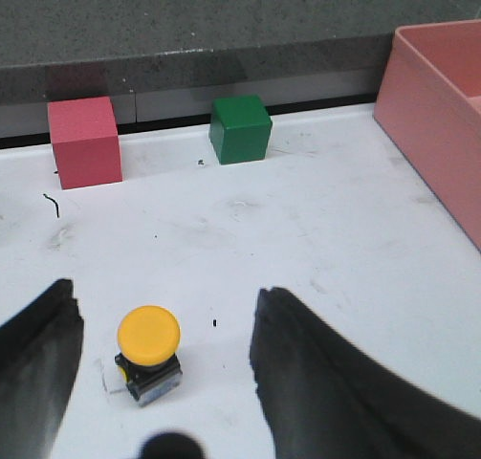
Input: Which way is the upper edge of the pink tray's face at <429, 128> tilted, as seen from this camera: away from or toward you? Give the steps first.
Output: Normal (right, down, forward): (-0.95, 0.23, -0.23)
Result: toward me
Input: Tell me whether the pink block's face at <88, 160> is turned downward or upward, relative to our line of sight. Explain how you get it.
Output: Normal (right, down, forward): (0.30, 0.78, -0.55)
Result: downward
